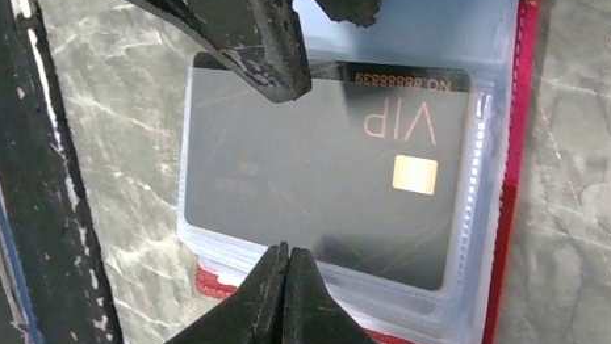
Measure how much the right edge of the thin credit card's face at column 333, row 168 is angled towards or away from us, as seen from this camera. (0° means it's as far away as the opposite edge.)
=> Towards by 30 degrees.
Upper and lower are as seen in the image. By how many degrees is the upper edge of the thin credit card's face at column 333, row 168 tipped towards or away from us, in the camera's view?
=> Towards by 9 degrees.
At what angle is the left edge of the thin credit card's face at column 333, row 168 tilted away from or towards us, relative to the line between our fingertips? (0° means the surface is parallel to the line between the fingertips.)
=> Away by 31 degrees.
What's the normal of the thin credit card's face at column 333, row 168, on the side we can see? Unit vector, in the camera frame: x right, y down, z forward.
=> (-0.53, 0.15, -0.84)
